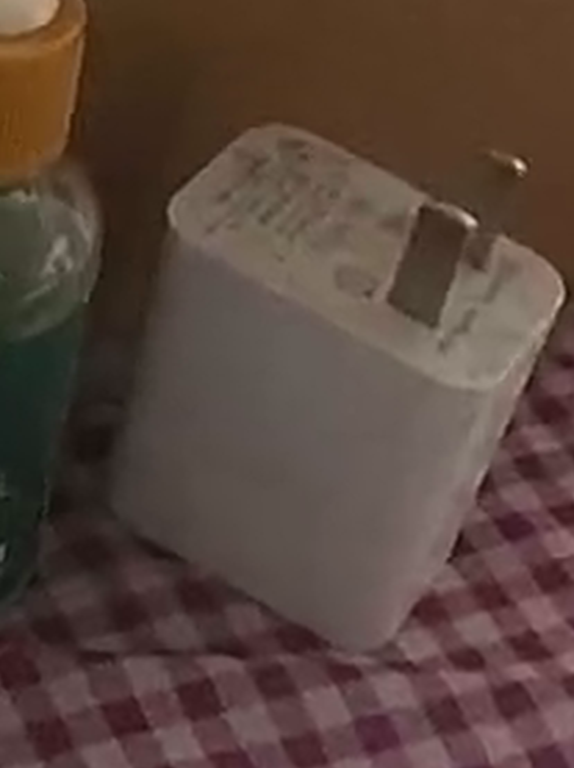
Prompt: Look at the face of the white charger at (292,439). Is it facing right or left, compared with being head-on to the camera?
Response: left

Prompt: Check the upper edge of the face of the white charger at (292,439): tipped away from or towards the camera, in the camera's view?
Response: towards

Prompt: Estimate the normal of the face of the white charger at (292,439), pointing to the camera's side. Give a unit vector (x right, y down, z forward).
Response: (-0.44, 0.53, -0.72)

